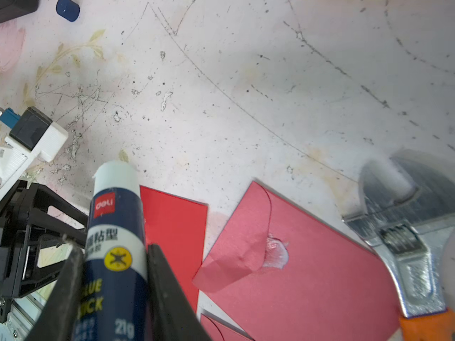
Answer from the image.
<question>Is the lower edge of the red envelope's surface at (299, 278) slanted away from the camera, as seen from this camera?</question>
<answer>yes</answer>
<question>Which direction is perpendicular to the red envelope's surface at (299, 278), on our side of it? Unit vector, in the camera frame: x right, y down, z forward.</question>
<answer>(-0.18, 0.10, -0.98)</answer>
